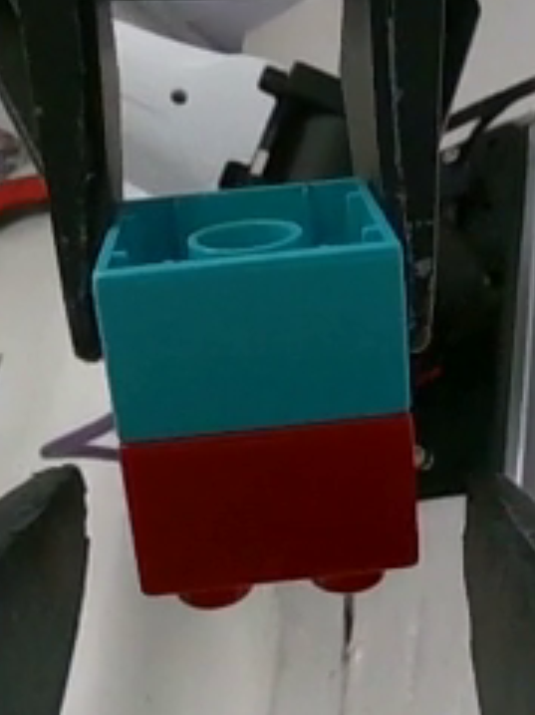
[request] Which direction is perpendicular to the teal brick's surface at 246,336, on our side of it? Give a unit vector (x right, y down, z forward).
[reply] (0.00, 0.32, -0.95)
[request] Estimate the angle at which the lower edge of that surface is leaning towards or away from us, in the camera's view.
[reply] Away from us by 18°
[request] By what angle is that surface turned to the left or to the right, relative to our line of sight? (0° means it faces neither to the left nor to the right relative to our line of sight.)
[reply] To the left by 1°
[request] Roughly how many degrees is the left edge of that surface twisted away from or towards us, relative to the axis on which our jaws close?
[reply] Towards us by 3°
